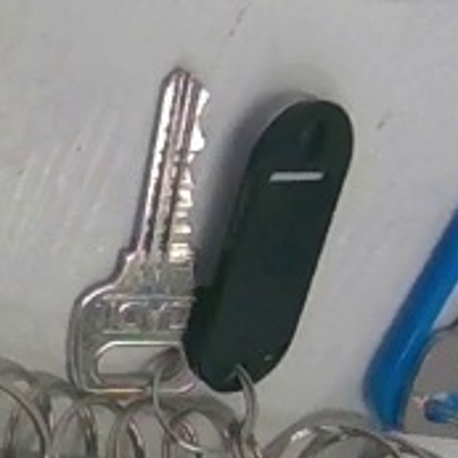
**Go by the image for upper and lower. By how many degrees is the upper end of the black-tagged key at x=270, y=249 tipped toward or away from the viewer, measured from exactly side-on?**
14° toward the viewer

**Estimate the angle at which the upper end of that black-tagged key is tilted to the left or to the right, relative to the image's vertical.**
20° to the right

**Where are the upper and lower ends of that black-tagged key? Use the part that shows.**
x=323, y=100 and x=220, y=391

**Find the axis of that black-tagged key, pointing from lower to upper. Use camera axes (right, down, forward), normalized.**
x=0.27, y=-0.93, z=-0.23

